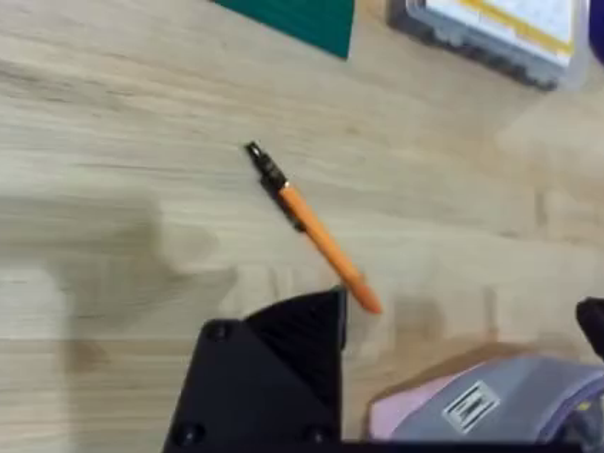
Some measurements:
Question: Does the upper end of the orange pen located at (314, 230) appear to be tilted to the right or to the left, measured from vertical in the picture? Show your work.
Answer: Ends: upper (245, 145); lower (380, 313)
Result: left

